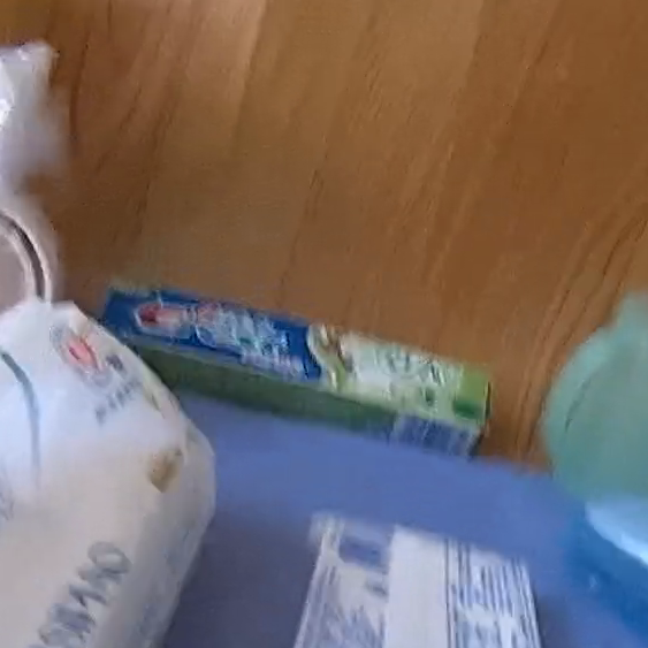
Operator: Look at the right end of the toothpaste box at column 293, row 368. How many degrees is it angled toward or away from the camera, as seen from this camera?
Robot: toward by 2°
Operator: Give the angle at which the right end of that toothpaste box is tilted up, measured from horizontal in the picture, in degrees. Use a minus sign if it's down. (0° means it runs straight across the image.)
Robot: -15
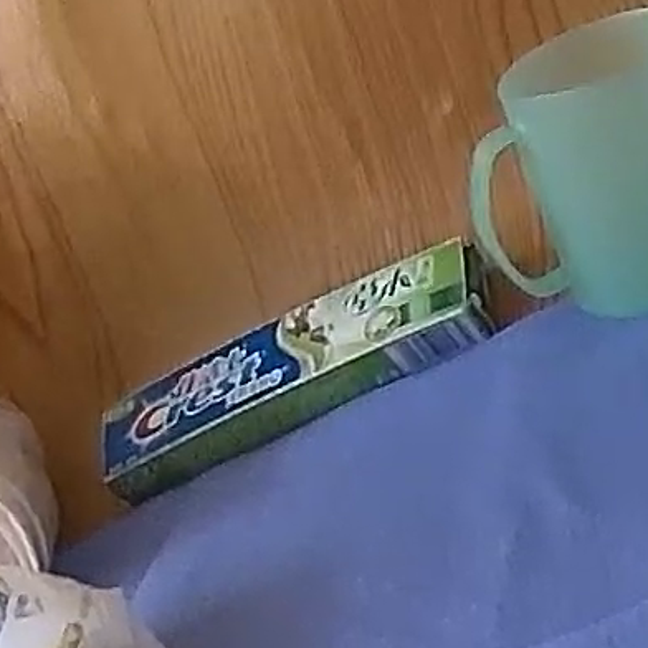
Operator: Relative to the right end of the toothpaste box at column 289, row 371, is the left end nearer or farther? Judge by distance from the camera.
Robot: farther
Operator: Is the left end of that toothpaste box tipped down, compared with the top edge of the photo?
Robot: yes
